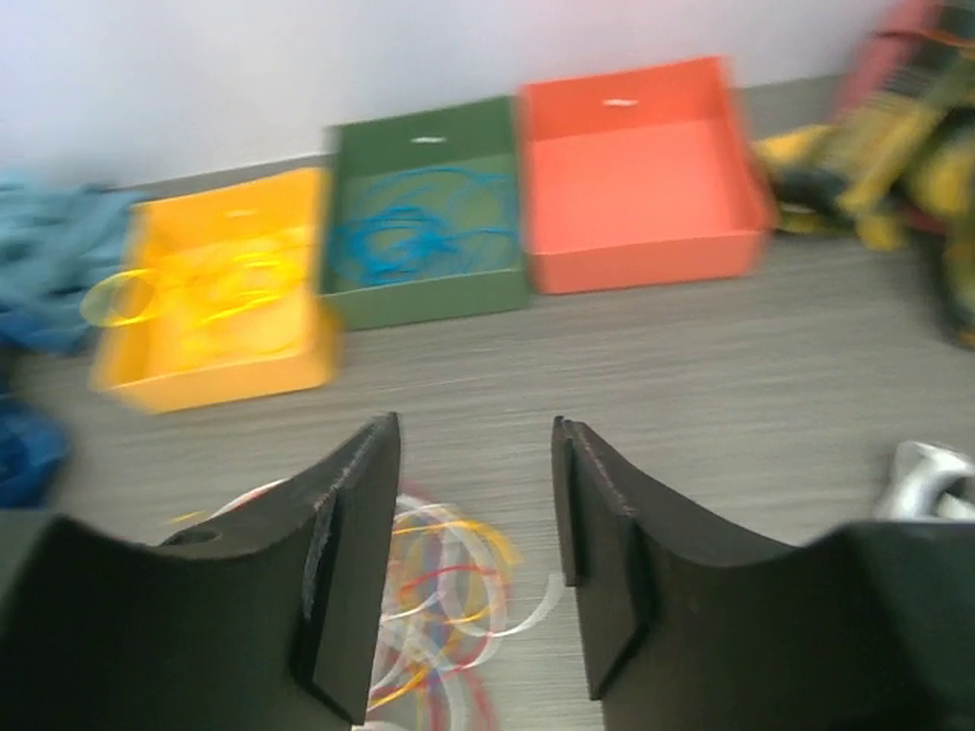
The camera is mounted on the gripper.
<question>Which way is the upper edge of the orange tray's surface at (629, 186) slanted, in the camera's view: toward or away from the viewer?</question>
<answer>Away from the viewer</answer>
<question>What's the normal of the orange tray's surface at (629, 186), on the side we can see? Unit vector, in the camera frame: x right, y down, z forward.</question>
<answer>x=-0.18, y=-0.46, z=-0.87</answer>
